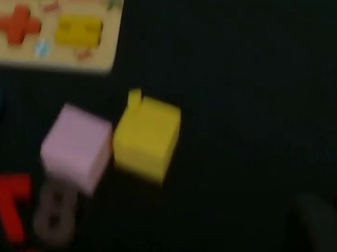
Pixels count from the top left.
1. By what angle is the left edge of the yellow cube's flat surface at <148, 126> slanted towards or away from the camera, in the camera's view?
towards by 3°
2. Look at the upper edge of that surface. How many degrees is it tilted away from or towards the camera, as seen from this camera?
away by 26°
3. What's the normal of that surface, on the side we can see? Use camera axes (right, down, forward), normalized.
[0.08, -0.44, -0.89]
